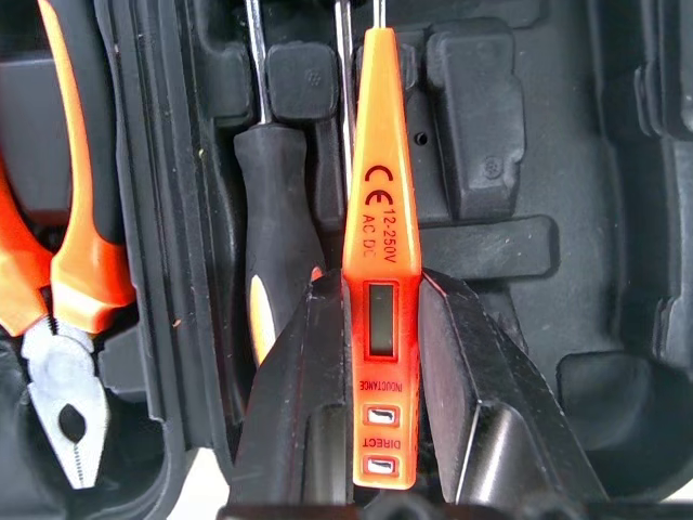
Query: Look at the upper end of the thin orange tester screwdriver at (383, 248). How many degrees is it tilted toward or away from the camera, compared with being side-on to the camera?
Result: 4 degrees toward
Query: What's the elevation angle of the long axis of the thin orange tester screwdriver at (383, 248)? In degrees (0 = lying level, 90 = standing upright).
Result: 2 degrees
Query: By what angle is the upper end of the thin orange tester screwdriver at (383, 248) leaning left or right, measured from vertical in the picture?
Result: 1 degree left
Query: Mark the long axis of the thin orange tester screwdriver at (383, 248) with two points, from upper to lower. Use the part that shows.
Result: (378, 0) and (386, 488)
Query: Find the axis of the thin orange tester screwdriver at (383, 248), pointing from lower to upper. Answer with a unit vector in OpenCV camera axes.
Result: (-0.02, -1.00, -0.07)
